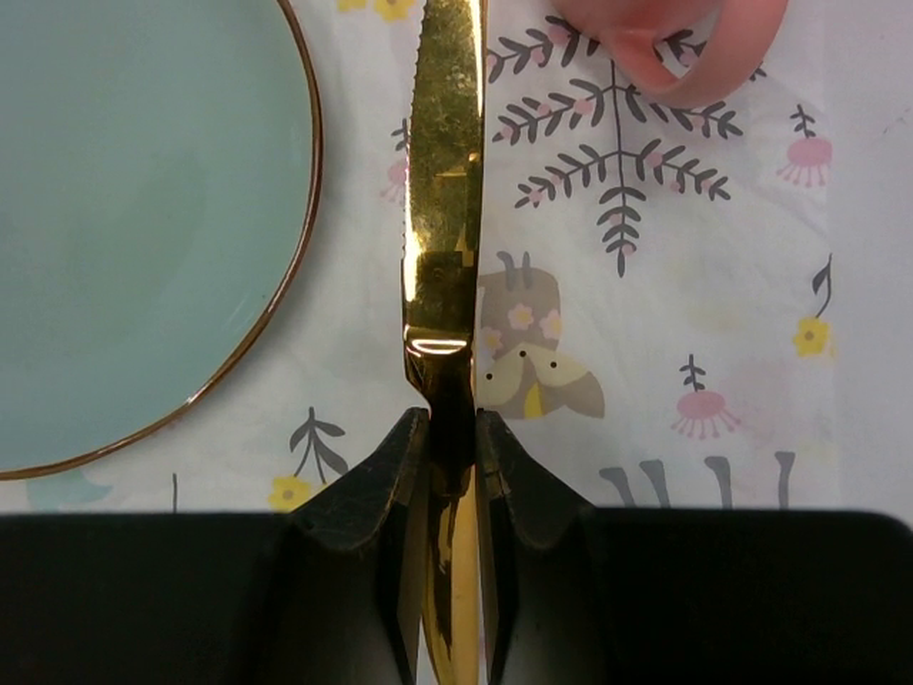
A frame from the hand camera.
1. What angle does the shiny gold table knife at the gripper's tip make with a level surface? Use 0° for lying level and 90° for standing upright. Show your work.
Ends: lower (x=451, y=684); upper (x=439, y=0)
Axis, upper to lower (right, down, forward): (0.01, 0.99, 0.10)
Up: (0.07, 0.00, -1.00)
Result: 6°
